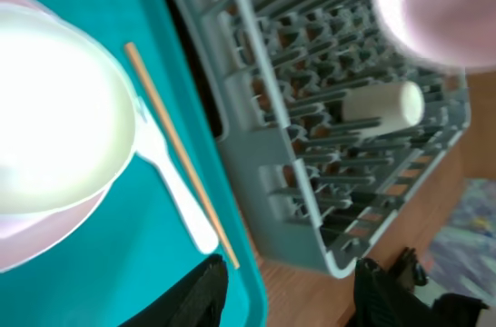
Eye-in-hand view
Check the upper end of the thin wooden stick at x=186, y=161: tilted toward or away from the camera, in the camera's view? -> toward
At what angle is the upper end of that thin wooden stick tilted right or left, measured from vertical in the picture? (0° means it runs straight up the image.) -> 26 degrees left
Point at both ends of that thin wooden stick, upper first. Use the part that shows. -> x=128, y=43 and x=238, y=267
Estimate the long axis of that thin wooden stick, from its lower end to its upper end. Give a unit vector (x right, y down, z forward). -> x=-0.37, y=-0.89, z=-0.26
